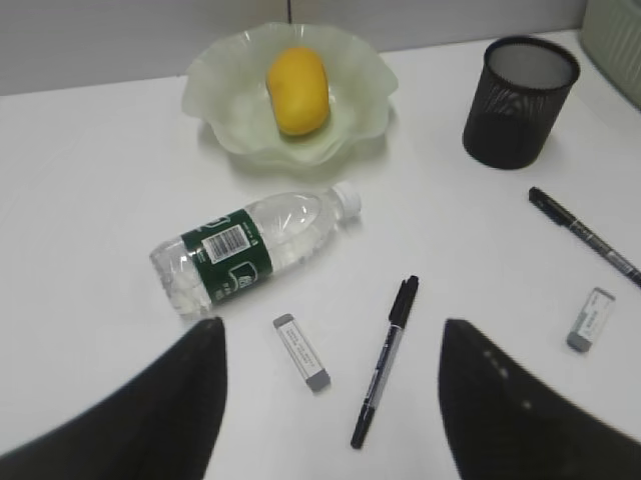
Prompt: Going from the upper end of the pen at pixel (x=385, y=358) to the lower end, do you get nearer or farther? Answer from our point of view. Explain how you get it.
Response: Ends: lower (x=355, y=448); upper (x=413, y=275)
Axis, upper to lower (right, down, forward): (-0.38, 0.77, -0.52)
Result: nearer

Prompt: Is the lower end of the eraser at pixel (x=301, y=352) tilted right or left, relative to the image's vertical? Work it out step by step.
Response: Ends: lower (x=323, y=388); upper (x=279, y=316)
Result: right

